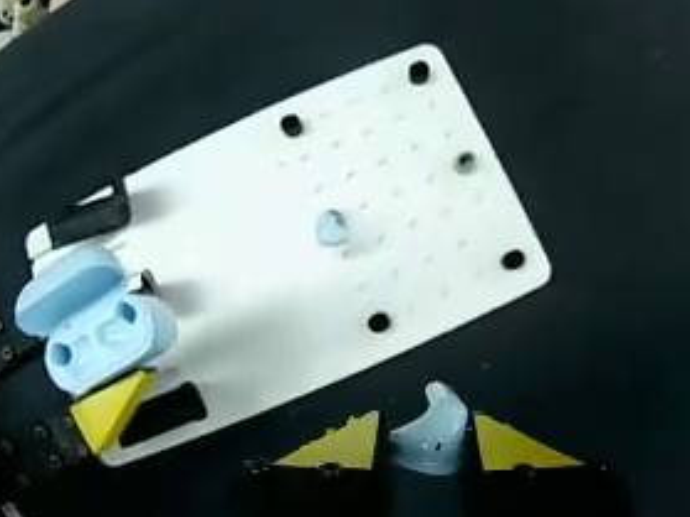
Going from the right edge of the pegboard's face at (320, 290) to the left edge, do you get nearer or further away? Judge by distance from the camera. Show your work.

Normal (right, down, forward): [-0.10, -0.10, -0.99]
Result: Further away.

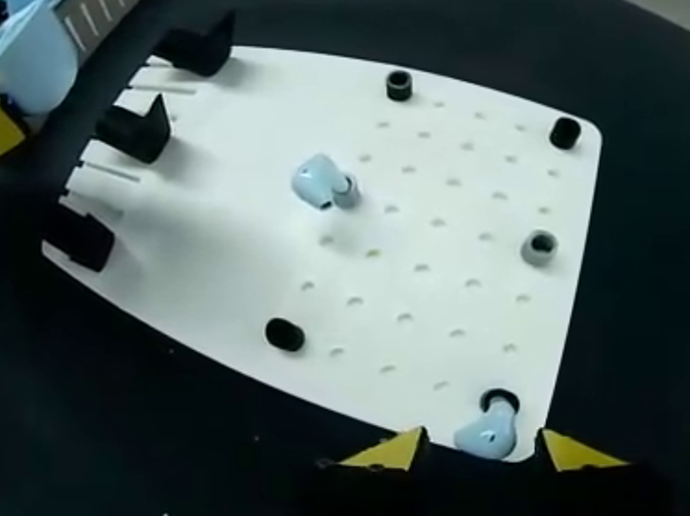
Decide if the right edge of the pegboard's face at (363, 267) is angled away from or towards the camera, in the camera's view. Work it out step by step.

Normal (right, down, forward): [-0.20, -0.34, -0.92]
Result: Towards.

